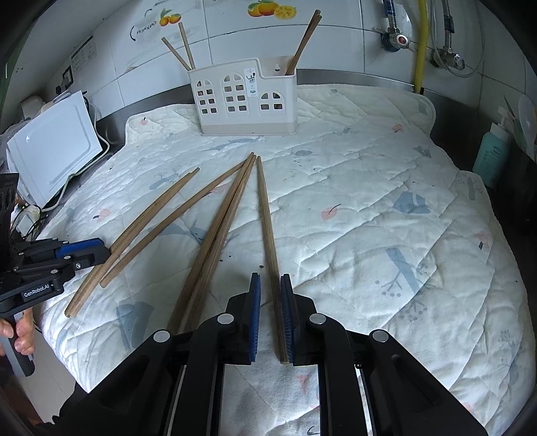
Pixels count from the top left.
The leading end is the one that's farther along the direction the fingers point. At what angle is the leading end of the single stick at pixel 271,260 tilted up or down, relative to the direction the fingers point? 30° up
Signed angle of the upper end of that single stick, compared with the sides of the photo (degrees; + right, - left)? -7
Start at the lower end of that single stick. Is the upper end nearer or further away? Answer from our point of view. Further away
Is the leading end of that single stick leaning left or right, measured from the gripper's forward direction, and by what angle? 6° left
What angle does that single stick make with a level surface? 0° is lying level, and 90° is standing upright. 0°
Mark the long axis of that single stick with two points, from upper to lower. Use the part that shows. 258,156 and 285,363
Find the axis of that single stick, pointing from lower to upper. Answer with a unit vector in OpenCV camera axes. [-0.09, -0.67, 0.73]
